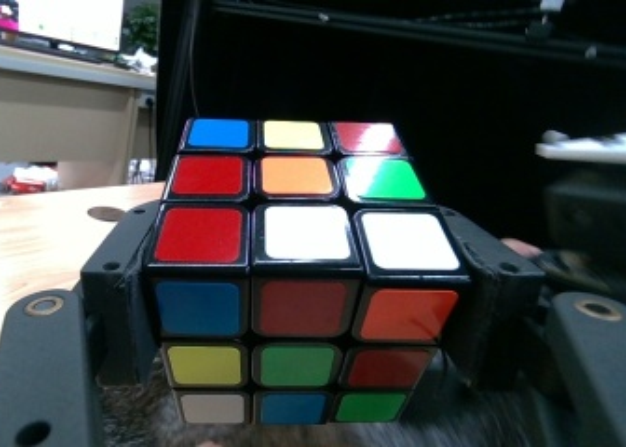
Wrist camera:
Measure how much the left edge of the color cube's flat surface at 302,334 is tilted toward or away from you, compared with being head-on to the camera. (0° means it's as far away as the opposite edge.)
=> 7° toward.
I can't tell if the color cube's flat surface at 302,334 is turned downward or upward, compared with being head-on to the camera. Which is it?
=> Down.
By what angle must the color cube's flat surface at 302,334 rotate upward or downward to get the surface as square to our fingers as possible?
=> Turn it 17° up.
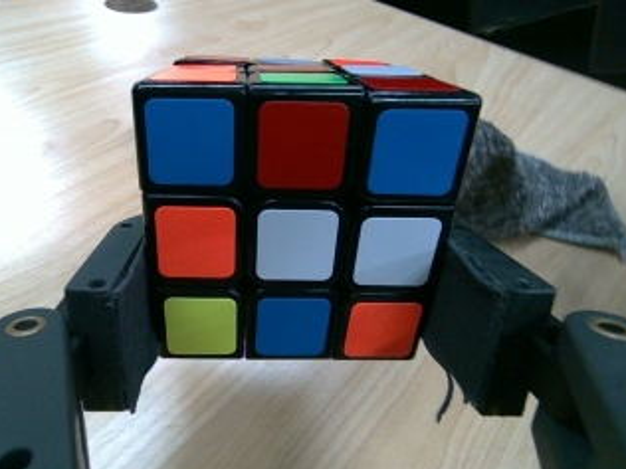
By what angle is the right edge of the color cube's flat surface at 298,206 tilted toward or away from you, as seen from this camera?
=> 7° away.
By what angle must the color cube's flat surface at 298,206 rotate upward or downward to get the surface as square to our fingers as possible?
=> Turn it 8° up.
